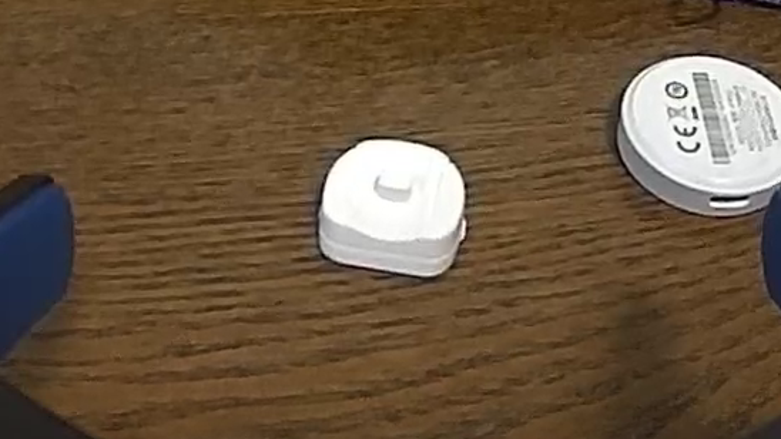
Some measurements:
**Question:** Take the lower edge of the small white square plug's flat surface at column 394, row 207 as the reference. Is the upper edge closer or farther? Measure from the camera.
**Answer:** Farther

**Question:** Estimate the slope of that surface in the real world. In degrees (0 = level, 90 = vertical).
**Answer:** 2°

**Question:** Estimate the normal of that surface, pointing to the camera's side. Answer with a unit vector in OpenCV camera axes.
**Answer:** [0.03, -0.59, -0.81]

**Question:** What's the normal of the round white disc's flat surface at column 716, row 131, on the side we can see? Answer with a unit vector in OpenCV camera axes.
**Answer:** [0.05, -0.60, -0.80]

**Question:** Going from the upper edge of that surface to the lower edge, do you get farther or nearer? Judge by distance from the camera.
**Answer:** Nearer

